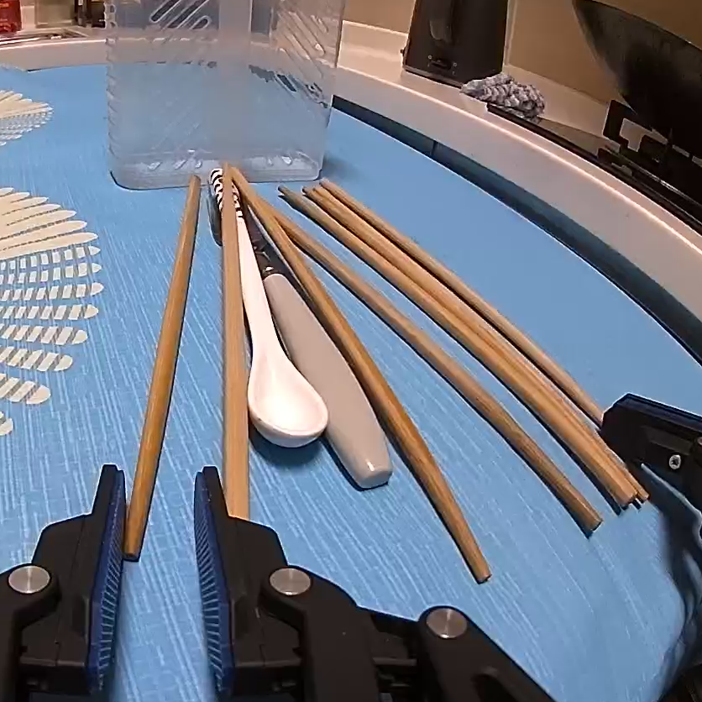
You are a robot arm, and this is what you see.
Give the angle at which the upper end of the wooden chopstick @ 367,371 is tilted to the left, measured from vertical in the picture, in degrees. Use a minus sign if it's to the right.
32

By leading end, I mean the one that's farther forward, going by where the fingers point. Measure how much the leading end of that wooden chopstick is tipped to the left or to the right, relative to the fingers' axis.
left by 12°

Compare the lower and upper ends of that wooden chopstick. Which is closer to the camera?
lower

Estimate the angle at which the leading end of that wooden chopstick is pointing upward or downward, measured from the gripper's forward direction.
up by 27°

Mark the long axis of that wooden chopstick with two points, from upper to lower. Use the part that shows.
229,171 and 483,582

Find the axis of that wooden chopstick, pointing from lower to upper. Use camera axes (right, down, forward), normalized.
[-0.43, -0.67, 0.61]

